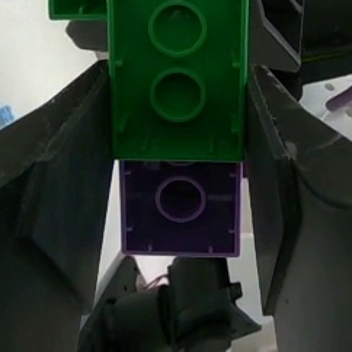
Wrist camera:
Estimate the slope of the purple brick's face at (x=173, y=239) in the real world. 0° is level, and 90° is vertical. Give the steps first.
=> Normal (right, down, forward): [-0.08, 0.37, -0.93]
Up: [0.91, -0.31, -0.28]
Result: 86 deg
